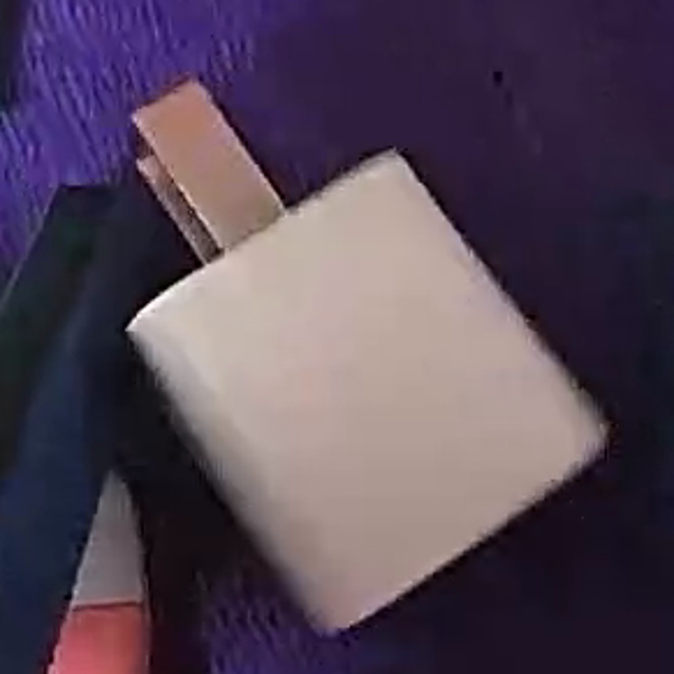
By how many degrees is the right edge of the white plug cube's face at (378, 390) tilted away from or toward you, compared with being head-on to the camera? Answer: 0 degrees
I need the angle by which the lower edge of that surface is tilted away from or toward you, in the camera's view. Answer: away by 2 degrees
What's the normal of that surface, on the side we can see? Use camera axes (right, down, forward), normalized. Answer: [-0.04, 0.00, -1.00]
